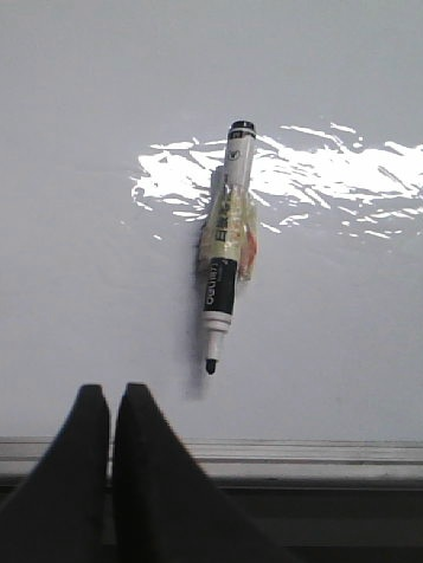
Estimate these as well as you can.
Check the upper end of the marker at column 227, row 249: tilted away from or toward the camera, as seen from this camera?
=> Away
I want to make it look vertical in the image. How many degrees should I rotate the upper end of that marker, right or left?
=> Turn it left by 7°
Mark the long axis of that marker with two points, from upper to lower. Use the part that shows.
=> column 243, row 121 and column 211, row 374
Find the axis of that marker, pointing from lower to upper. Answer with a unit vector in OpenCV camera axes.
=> x=0.13, y=-0.95, z=0.28
